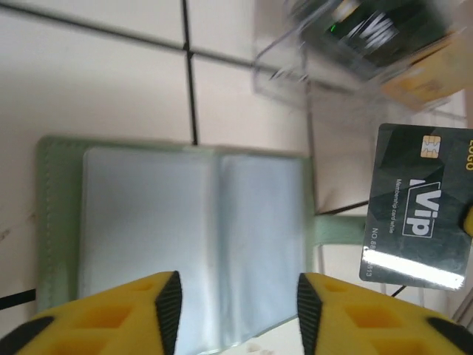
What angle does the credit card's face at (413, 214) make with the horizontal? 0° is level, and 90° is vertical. 56°
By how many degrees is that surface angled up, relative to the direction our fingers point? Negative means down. 20
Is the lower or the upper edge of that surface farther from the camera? The lower edge
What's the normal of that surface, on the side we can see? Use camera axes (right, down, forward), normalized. [-0.25, 0.10, -0.96]
